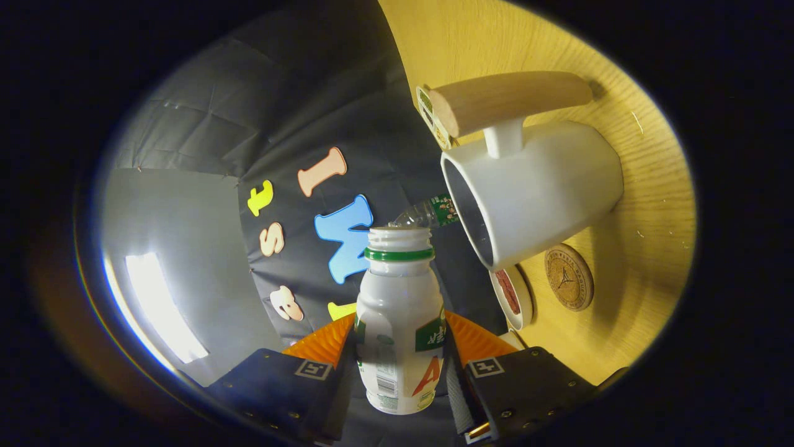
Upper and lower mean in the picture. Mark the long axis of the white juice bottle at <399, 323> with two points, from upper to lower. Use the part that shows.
<401, 227> and <399, 414>
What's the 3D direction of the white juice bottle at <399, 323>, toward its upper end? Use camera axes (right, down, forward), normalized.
x=0.02, y=-0.99, z=0.15
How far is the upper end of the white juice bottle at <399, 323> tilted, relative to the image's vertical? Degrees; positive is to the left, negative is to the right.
-1
